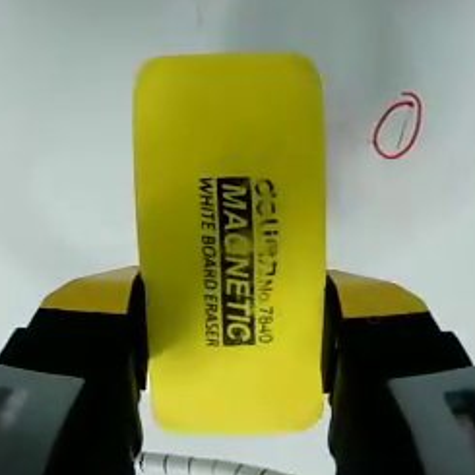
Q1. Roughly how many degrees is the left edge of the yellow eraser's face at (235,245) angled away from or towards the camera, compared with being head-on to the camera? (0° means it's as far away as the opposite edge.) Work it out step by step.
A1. Normal (right, down, forward): [0.00, 0.19, -0.98]
Result: away by 1°

